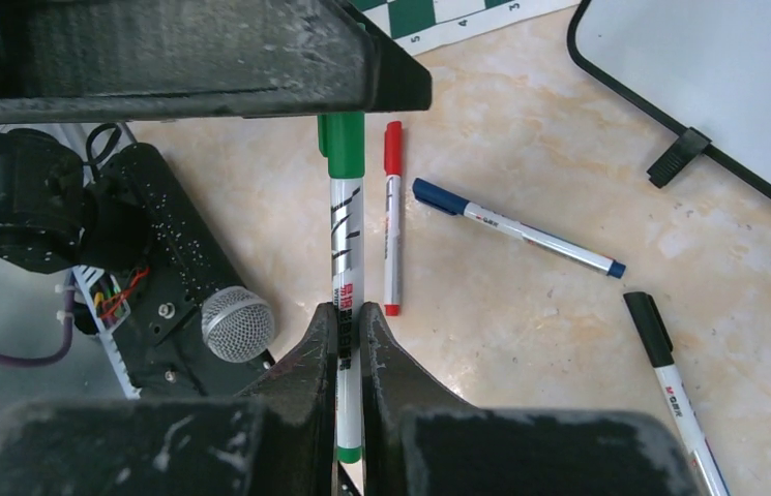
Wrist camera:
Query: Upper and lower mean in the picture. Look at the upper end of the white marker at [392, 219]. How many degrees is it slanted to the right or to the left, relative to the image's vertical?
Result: 0 degrees
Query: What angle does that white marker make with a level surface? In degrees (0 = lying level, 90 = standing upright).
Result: 1 degree
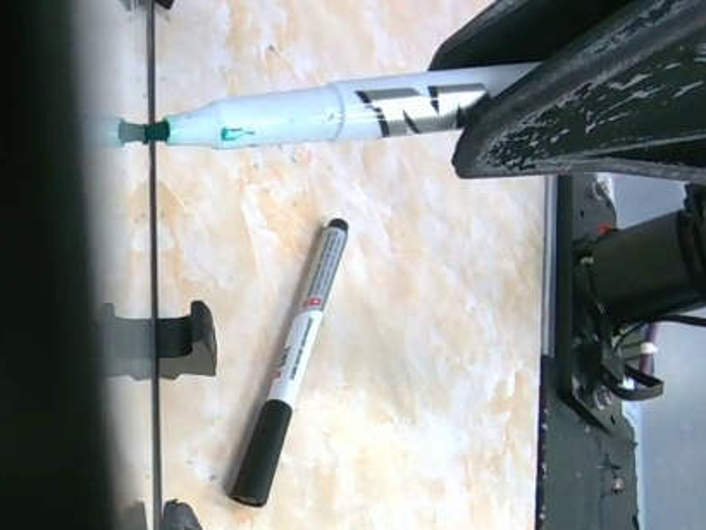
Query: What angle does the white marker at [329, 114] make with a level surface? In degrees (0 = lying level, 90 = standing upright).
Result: 33 degrees
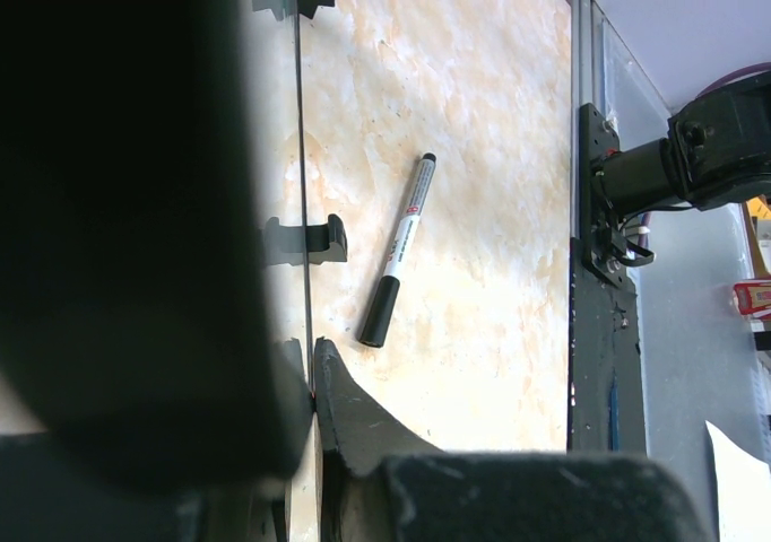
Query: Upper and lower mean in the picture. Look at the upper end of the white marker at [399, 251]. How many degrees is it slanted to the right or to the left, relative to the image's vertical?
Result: right by 18 degrees
